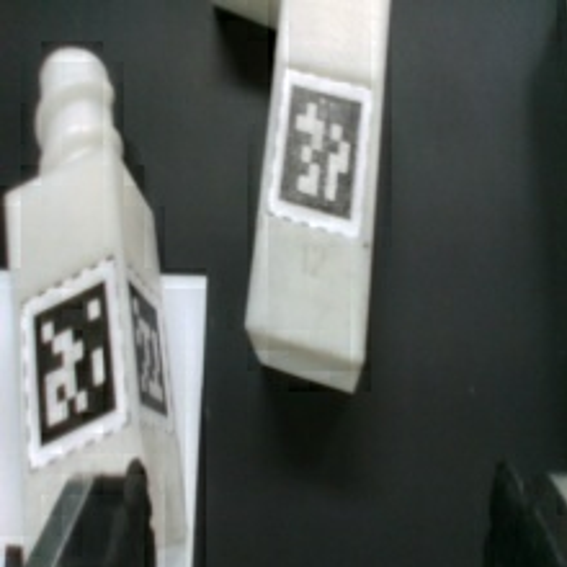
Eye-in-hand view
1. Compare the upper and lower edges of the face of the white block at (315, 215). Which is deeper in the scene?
upper
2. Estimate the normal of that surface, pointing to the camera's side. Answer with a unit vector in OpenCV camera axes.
[-0.08, -0.29, -0.95]
